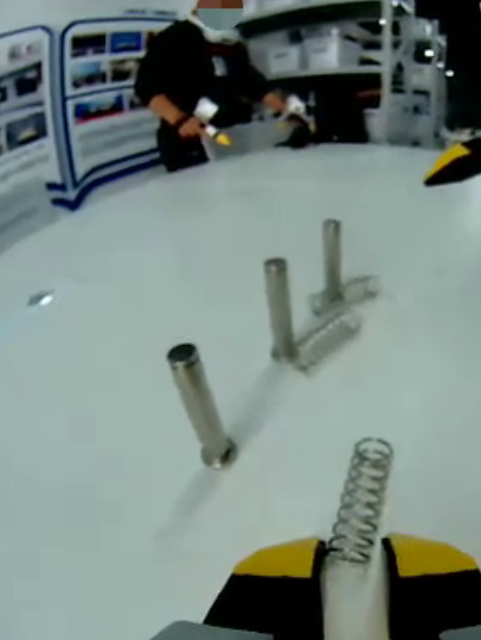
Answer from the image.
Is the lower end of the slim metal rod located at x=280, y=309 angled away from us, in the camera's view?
Yes
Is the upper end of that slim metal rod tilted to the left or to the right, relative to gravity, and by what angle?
0 deg
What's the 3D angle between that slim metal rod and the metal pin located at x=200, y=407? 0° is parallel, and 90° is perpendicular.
1 deg
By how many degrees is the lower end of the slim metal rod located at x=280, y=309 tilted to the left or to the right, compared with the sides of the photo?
To the right by 6 deg
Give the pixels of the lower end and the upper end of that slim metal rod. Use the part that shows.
x=286, y=361 and x=274, y=258
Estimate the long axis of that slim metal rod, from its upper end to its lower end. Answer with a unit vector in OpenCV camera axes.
x=0.17, y=0.84, z=0.51
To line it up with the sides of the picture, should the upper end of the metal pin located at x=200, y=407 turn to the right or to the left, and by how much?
Turn it to the right by 20 deg
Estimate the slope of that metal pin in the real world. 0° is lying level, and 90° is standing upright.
89 deg
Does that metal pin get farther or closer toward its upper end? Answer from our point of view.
Closer
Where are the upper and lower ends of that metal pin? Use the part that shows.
x=179, y=344 and x=224, y=468
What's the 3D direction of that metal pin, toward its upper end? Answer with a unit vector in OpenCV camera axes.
x=-0.16, y=-0.85, z=-0.50
